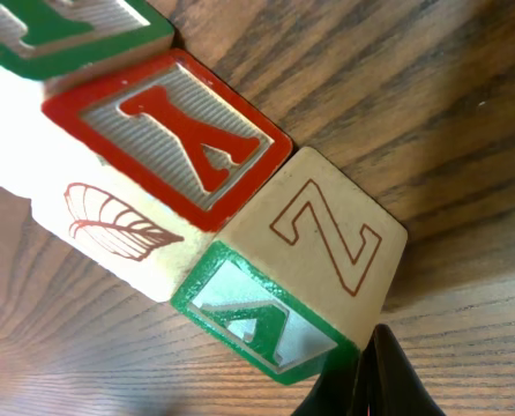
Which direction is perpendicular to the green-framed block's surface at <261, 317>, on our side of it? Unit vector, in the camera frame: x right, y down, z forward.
[-0.43, 0.53, -0.73]
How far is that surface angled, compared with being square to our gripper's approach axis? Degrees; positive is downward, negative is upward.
8
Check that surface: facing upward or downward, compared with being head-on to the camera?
Down
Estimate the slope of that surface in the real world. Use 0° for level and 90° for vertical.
7 degrees
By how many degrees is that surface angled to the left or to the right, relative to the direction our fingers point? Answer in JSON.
{"direction": "left", "degrees": 12}
